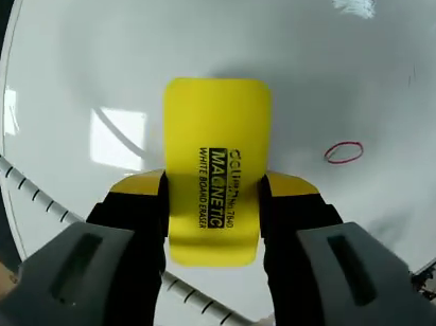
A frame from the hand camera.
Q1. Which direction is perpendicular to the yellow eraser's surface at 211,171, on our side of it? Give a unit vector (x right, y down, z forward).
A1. x=0.04, y=0.28, z=-0.96

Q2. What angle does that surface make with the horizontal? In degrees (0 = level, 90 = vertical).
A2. 0 degrees

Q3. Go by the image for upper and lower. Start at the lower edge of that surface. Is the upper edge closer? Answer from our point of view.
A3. yes

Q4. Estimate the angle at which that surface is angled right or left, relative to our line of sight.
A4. 0 degrees

